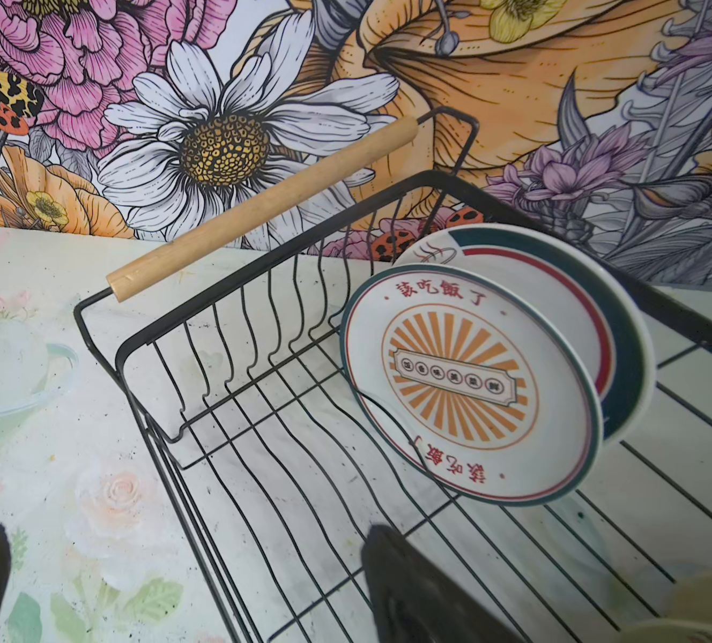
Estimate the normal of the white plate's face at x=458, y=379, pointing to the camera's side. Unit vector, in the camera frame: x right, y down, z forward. [-0.65, 0.35, -0.68]
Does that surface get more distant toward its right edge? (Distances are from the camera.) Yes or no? no
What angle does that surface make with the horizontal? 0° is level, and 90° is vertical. 78°
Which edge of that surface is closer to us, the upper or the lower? upper
